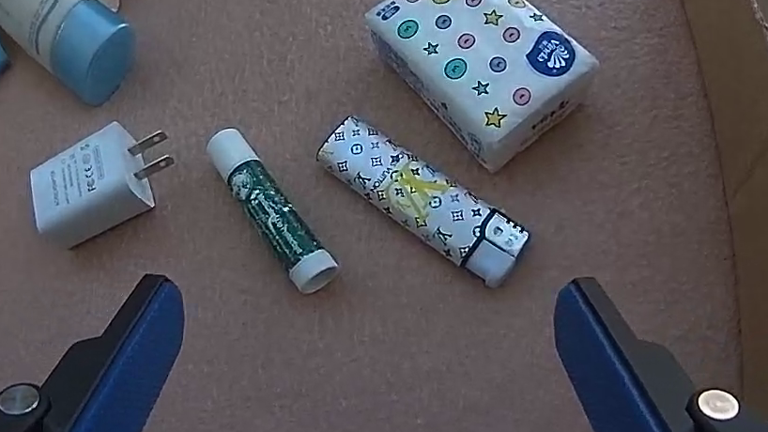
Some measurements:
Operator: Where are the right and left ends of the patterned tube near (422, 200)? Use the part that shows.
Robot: (514, 266) and (330, 134)
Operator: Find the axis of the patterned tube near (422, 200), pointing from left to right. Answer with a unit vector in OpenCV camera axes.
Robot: (0.76, 0.57, -0.32)
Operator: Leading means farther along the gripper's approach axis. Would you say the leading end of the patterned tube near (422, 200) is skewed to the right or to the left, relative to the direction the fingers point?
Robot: To the left
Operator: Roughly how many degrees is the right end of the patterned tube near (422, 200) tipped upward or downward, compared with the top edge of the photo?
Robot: Downward by 36°
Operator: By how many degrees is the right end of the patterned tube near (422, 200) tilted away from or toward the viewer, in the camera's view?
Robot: Toward the viewer by 17°
